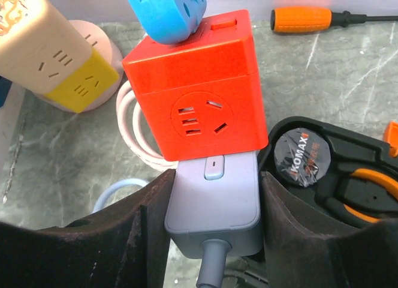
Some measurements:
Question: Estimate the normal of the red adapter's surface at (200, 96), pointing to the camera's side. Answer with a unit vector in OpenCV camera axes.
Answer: x=-0.10, y=0.60, z=-0.79

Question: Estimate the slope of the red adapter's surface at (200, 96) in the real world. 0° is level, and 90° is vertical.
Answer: 49 degrees.

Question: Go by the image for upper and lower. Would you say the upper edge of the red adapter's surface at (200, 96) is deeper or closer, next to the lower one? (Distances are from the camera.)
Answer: Closer.

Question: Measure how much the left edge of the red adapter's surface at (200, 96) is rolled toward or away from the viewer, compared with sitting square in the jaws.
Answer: 0 degrees.

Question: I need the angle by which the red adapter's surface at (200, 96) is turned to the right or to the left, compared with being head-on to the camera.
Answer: 6 degrees left.

